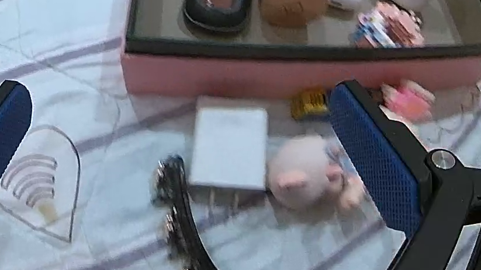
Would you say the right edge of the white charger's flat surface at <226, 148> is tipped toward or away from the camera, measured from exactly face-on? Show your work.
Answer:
Normal (right, down, forward): [0.17, -0.30, -0.94]
Result: Away from the camera
